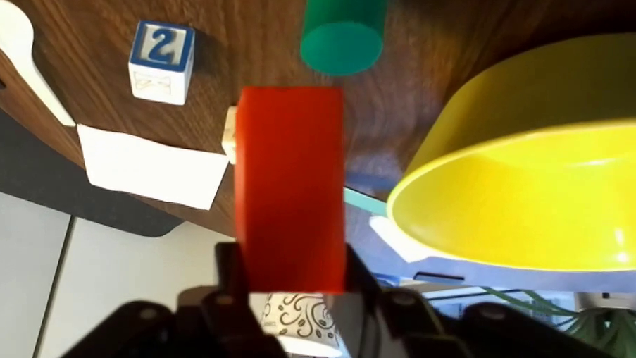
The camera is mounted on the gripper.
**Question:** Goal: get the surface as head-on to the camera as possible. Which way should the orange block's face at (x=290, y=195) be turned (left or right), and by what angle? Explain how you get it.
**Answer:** Normal (right, down, forward): x=0.19, y=-0.14, z=-0.97
Result: Turn it 8° left.

